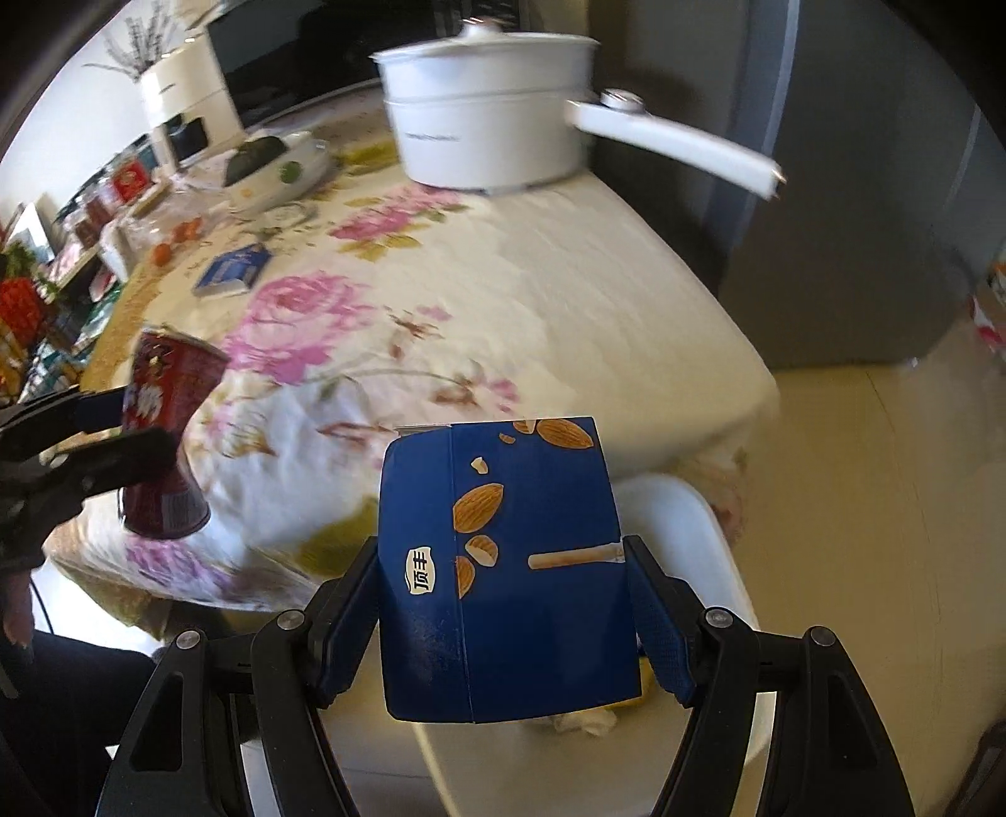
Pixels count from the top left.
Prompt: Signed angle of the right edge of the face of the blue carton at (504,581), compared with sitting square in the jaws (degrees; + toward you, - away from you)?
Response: 0

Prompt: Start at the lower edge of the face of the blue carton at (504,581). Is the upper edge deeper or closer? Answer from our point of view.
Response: Deeper

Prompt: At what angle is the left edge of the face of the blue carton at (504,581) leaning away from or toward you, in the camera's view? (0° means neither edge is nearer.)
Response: 0 deg

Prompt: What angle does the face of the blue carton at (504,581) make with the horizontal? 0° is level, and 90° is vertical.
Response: 4 deg

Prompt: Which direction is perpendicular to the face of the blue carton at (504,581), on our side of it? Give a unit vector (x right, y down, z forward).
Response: (-0.01, -0.55, -0.83)

